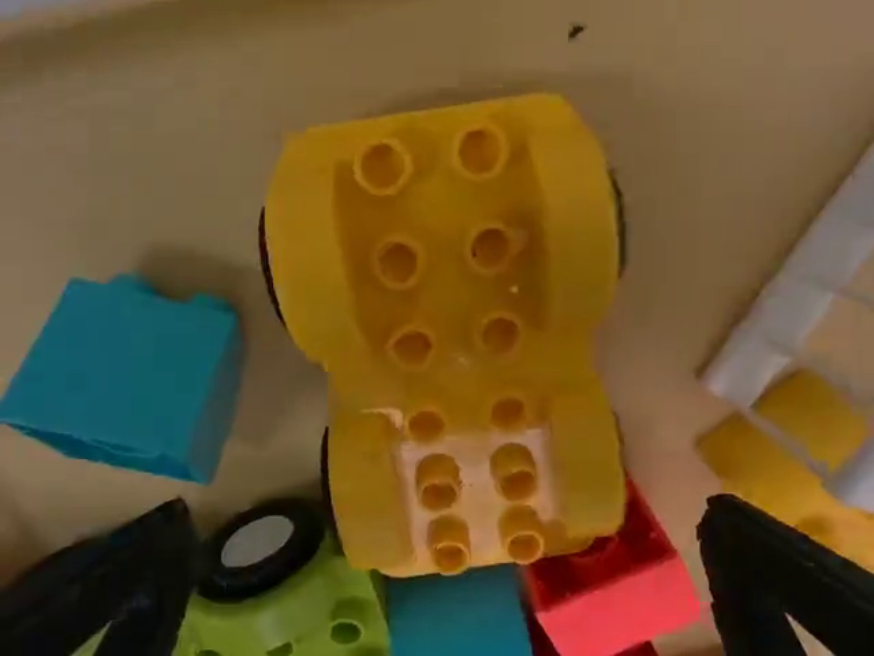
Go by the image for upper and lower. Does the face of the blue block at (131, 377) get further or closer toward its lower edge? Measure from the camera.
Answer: closer
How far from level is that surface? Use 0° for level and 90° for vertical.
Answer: 48 deg
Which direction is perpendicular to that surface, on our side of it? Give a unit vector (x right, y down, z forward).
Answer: (0.25, -0.44, -0.86)
